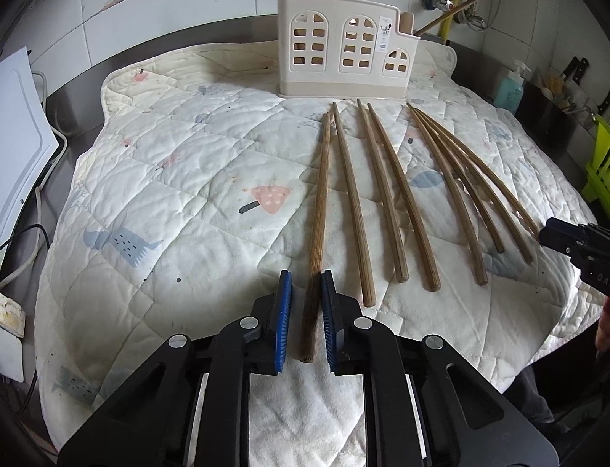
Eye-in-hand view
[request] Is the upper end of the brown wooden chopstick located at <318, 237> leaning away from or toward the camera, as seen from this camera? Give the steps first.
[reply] Ends: upper <328, 110>; lower <305, 362>
Axis, lower to upper (right, down, forward): [0.11, -0.83, 0.55]
Result: away from the camera
